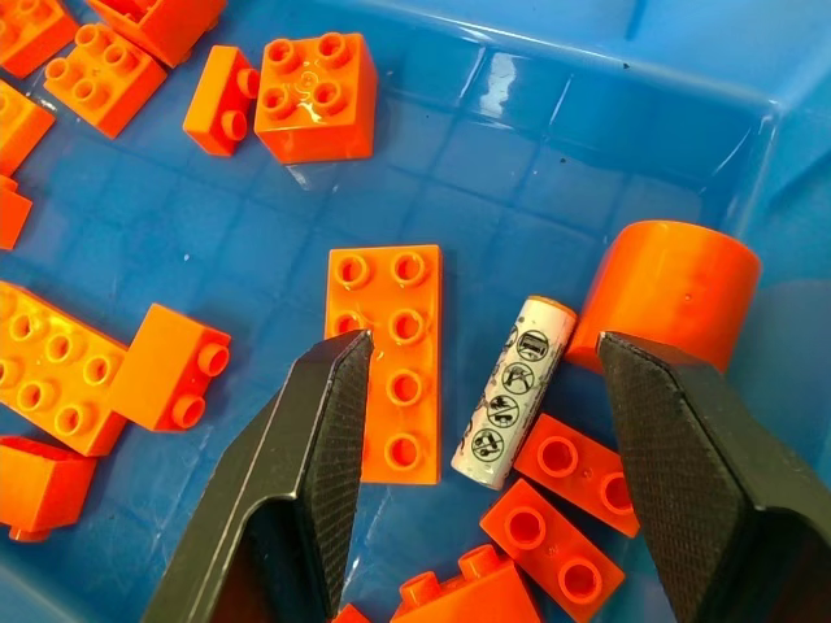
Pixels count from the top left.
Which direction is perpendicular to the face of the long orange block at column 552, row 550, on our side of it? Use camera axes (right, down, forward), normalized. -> (-0.16, -0.22, -0.96)
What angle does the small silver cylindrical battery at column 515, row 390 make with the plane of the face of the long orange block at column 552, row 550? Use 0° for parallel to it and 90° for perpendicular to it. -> 2°.
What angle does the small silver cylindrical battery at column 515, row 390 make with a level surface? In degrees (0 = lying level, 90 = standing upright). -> 2°.
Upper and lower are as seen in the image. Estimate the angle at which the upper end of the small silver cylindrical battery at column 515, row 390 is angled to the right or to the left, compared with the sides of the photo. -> 23° right.
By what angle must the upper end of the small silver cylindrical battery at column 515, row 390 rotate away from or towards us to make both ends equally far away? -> Turn it 3° towards us.
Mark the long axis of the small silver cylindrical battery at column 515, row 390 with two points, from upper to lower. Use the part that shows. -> column 554, row 301 and column 476, row 481
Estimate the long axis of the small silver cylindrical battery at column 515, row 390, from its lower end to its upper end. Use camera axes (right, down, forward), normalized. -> (0.42, -0.90, 0.10)
